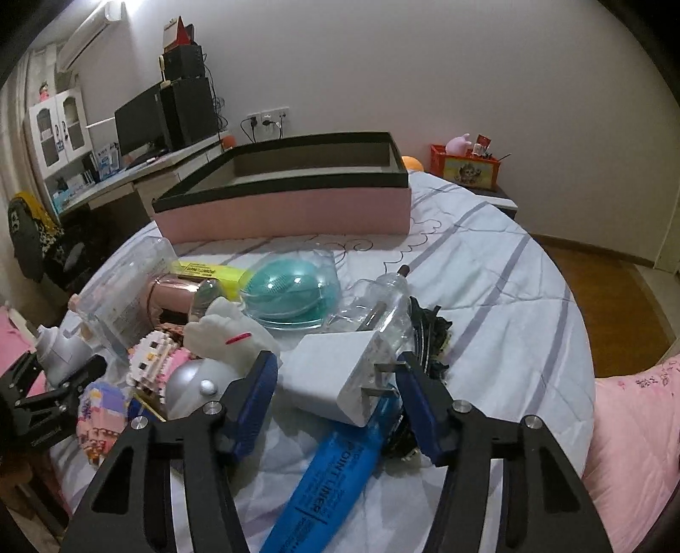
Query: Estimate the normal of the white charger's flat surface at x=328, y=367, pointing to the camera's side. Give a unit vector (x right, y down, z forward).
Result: x=-0.40, y=-0.83, z=-0.39
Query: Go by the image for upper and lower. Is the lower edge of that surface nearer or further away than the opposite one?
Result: Nearer
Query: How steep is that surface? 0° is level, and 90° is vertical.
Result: 23 degrees
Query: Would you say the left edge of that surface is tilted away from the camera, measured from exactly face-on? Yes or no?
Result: Yes
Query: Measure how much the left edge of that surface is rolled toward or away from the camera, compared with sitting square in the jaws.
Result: Away by 24 degrees
